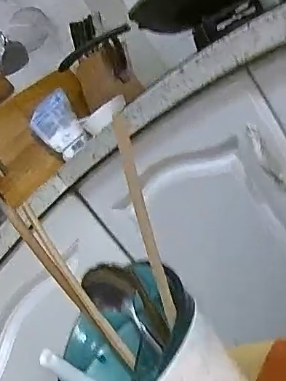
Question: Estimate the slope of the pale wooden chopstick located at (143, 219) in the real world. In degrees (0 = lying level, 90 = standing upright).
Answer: 67°.

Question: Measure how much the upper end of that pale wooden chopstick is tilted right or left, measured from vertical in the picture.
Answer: Left by 15°.

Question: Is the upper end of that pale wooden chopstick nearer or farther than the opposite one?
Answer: Nearer.

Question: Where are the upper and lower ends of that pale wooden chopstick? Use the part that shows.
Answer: (118, 111) and (176, 326)

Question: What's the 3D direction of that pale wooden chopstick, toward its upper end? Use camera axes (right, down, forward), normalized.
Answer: x=-0.28, y=-0.93, z=-0.25

